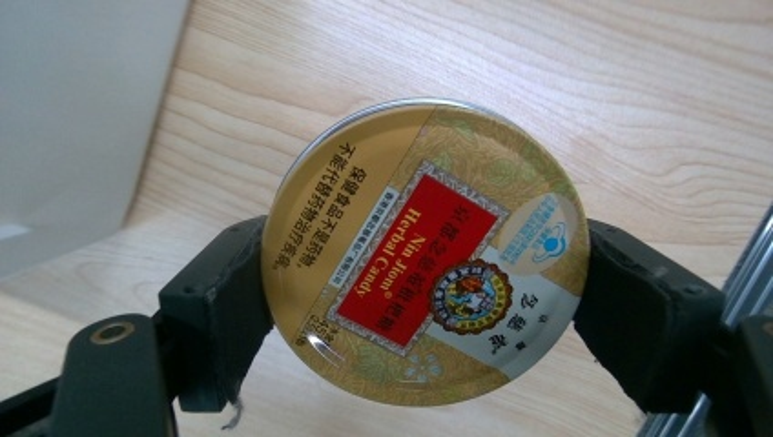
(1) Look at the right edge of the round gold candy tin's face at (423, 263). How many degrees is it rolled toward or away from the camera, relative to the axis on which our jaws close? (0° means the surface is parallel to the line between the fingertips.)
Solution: 0 degrees.
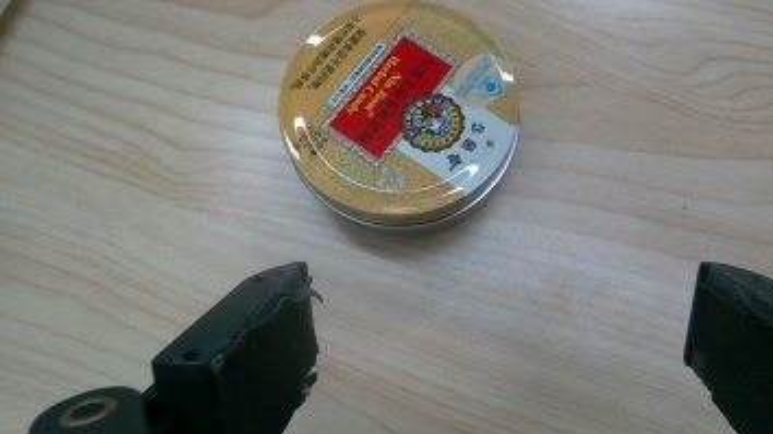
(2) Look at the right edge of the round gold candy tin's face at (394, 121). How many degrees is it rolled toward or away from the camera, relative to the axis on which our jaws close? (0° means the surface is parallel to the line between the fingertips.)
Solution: Away from the camera by 1 degree.
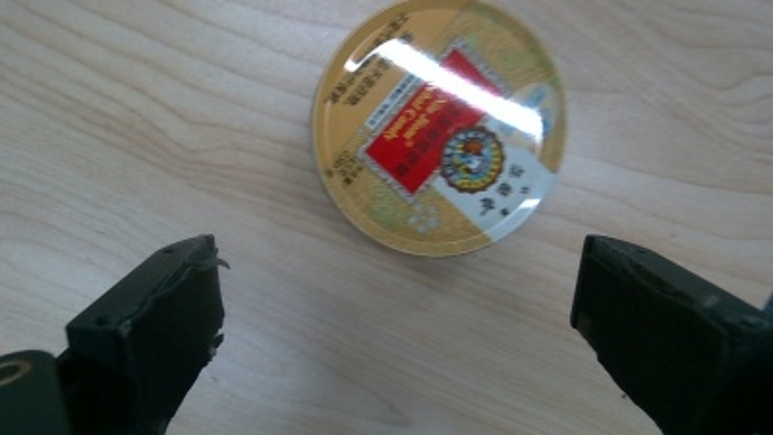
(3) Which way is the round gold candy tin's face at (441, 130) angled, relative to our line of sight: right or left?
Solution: Right.
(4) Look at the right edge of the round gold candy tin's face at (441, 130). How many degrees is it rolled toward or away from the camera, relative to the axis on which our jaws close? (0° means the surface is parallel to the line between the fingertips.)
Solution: Away from the camera by 2 degrees.
